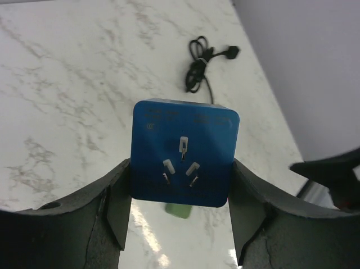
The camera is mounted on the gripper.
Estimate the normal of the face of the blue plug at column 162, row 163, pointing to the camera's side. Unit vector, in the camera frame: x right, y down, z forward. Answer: x=0.00, y=0.15, z=-0.99
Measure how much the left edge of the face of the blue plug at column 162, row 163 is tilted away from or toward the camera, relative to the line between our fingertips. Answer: 1 degree toward
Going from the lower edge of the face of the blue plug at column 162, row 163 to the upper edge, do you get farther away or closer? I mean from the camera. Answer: closer
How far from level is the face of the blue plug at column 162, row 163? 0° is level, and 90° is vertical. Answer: 37 degrees
